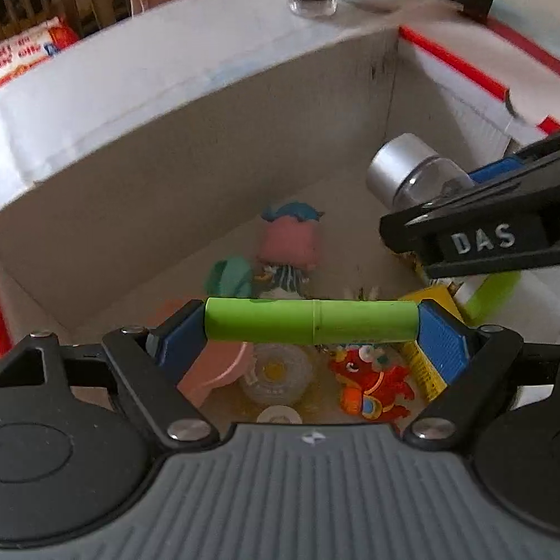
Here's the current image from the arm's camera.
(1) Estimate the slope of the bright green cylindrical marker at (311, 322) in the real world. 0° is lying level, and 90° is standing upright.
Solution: 1°.
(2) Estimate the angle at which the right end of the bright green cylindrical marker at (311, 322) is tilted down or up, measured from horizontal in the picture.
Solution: 1° down.
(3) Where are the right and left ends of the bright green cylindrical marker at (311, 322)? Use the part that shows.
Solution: (418, 322) and (205, 317)
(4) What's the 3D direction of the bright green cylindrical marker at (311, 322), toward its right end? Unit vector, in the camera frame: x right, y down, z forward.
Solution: (1.00, 0.03, -0.07)
